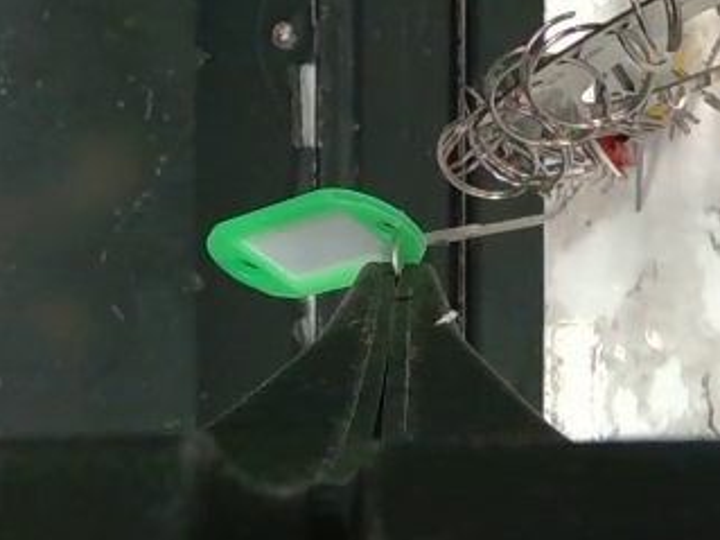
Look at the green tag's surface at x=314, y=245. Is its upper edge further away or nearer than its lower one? Nearer.
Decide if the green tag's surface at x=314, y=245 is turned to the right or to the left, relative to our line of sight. Left.
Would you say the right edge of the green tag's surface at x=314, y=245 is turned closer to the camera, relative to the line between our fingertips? Yes.
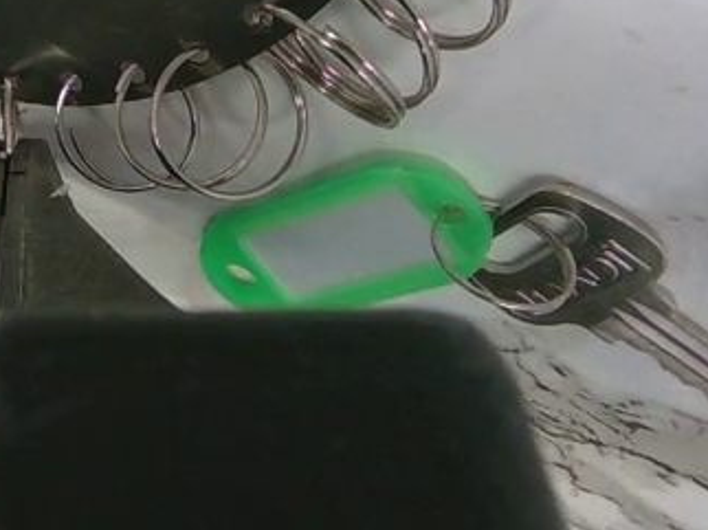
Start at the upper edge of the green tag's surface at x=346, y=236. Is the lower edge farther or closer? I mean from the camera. Farther.
